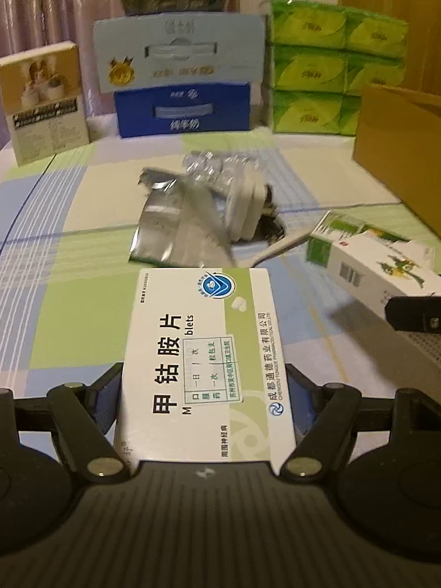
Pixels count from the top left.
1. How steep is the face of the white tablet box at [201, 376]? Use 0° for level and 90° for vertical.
3 degrees
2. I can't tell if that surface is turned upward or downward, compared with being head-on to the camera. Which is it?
upward
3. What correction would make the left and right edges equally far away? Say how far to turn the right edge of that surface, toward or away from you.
0 degrees
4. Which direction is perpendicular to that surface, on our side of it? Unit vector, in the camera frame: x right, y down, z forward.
x=0.04, y=-0.66, z=-0.75
